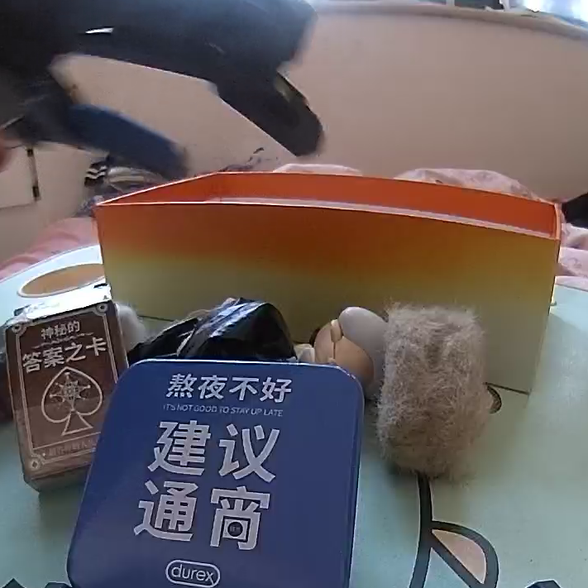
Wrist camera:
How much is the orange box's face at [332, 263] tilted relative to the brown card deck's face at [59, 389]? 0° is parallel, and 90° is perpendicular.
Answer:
66 degrees
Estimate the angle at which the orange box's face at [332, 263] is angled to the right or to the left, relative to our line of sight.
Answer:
21 degrees left
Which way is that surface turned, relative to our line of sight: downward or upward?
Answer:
Down
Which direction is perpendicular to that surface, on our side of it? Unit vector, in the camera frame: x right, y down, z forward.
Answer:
(-0.40, 0.41, -0.82)
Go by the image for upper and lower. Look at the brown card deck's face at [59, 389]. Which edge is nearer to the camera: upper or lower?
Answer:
Lower
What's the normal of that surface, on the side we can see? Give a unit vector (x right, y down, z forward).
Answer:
(0.27, -0.45, -0.85)
